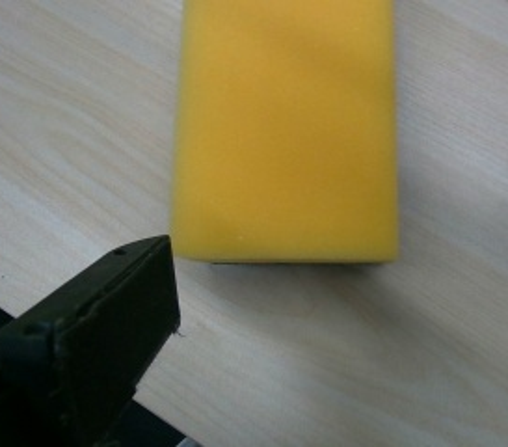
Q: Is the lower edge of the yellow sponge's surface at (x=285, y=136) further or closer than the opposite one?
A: closer
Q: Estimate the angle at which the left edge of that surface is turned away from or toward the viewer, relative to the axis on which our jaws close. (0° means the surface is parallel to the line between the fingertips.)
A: away by 1°
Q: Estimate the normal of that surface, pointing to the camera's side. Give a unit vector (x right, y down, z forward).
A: [-0.20, -0.15, -0.97]
